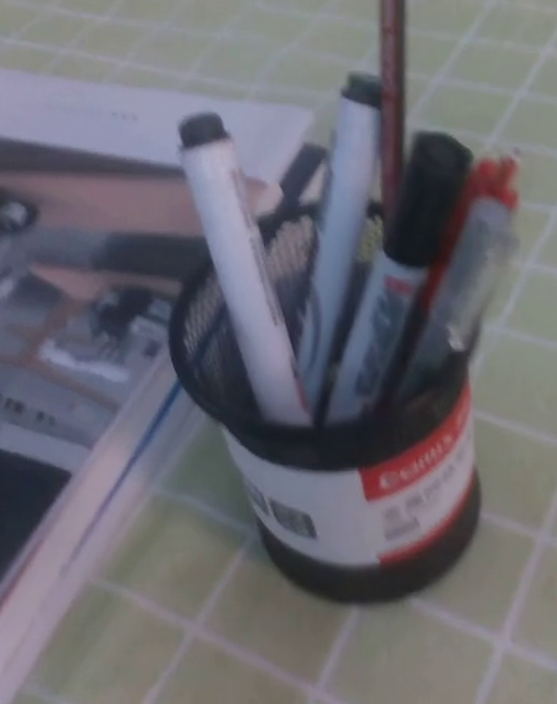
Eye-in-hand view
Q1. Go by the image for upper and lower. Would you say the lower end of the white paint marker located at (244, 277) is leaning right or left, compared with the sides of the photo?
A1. right

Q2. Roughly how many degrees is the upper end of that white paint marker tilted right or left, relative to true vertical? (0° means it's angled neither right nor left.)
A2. 1° right

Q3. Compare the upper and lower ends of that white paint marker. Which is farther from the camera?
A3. the lower end

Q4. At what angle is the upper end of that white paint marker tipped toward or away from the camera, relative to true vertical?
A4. 26° away from the camera

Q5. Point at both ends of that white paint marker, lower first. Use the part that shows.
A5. (290, 430) and (194, 115)

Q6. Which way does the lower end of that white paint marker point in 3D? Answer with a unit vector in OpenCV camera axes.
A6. [0.27, 0.90, 0.35]

